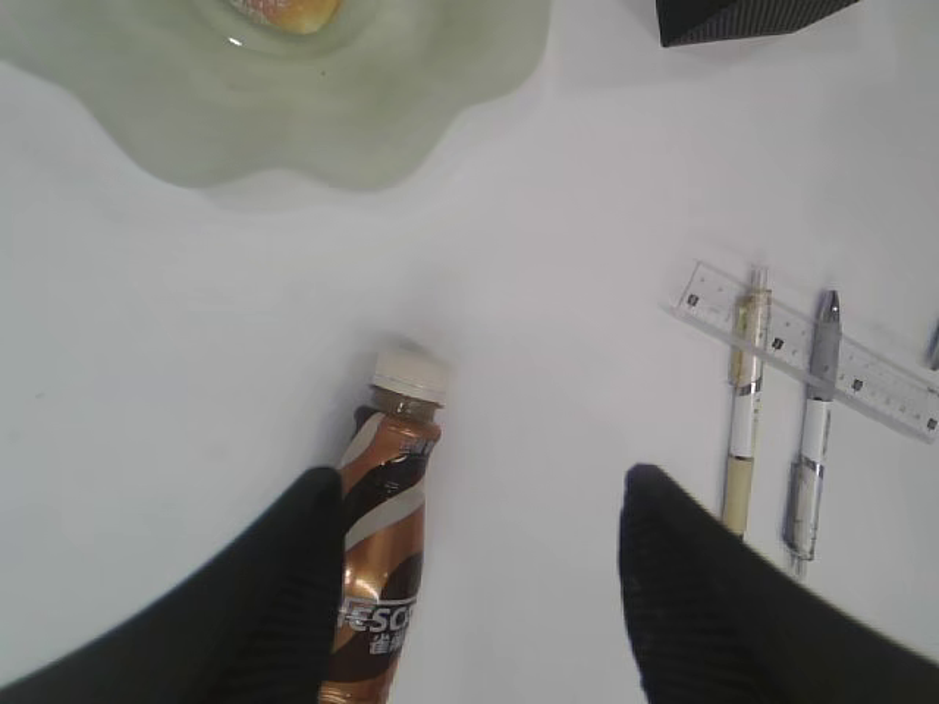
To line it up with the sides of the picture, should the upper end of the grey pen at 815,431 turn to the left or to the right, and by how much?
turn it 9° to the left
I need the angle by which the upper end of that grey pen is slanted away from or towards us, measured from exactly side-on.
7° towards us
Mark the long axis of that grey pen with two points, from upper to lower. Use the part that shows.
836,291 and 793,574
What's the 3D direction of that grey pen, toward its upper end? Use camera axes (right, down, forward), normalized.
[0.12, -0.99, -0.08]
